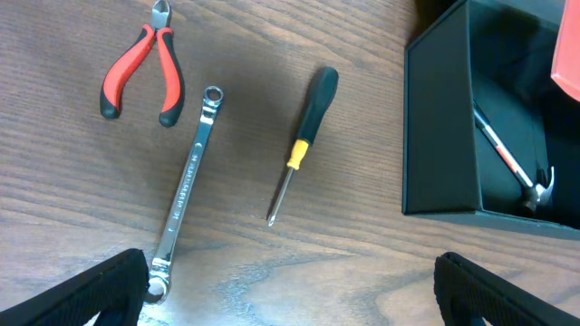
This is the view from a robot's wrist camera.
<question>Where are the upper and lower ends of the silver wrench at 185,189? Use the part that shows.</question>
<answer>218,87 and 148,303</answer>
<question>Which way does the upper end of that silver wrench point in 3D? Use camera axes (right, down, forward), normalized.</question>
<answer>x=0.23, y=-0.94, z=0.25</answer>
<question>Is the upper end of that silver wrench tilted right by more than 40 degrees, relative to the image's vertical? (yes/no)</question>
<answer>no</answer>
